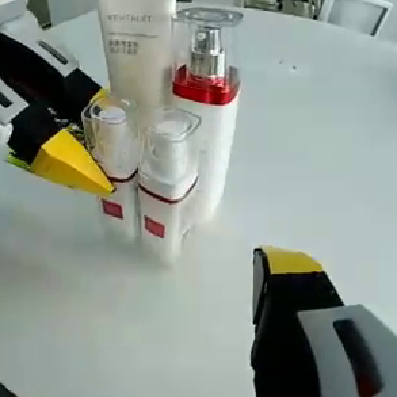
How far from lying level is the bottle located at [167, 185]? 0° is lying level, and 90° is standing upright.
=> 82 degrees
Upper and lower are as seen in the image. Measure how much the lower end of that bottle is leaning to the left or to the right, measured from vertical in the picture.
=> 5 degrees left
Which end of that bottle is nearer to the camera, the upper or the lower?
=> Upper
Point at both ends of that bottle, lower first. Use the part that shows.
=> [159, 262] and [173, 107]
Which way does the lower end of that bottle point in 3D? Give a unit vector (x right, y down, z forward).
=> x=-0.13, y=0.76, z=0.64
